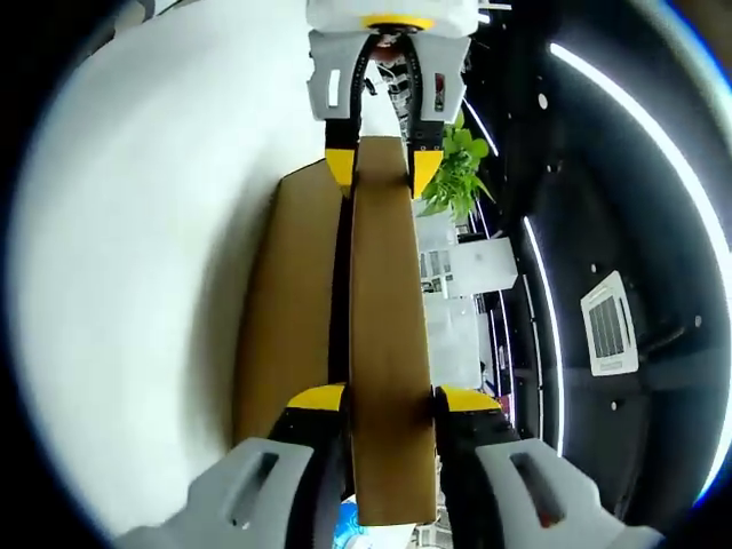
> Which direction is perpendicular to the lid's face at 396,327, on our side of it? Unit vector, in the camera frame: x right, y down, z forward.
[-0.08, -0.52, -0.85]
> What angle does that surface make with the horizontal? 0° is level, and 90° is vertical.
72 degrees
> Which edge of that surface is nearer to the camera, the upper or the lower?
Lower
